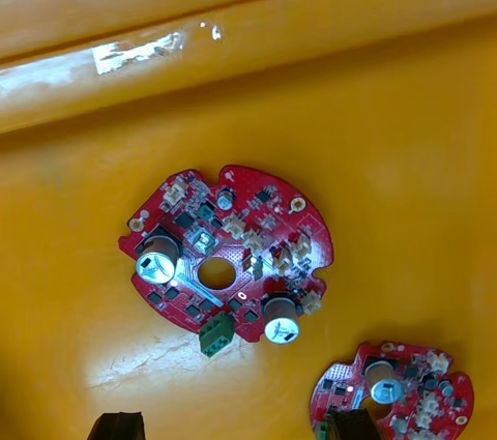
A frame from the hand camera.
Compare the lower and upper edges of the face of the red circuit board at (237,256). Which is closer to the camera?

upper

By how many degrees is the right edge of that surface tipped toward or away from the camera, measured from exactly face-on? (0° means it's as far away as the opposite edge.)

1 degree away

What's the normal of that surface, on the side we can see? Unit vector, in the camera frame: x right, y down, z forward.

[0.04, 0.43, -0.90]

